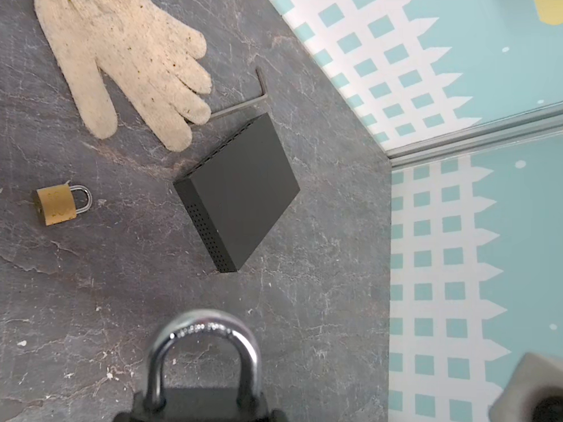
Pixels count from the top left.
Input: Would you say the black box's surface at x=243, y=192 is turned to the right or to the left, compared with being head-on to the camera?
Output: To the right
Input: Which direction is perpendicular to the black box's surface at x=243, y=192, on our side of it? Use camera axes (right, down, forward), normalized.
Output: [0.81, -0.17, -0.56]
